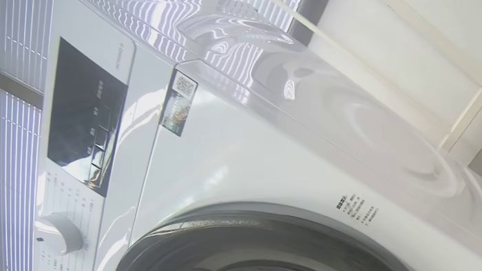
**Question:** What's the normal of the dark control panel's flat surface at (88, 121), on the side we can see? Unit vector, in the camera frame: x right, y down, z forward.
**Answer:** (-0.53, 0.18, -0.83)

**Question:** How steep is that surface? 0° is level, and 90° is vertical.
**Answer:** 80 degrees

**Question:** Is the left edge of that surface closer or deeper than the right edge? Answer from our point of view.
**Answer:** deeper

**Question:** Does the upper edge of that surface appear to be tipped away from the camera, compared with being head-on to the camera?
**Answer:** no

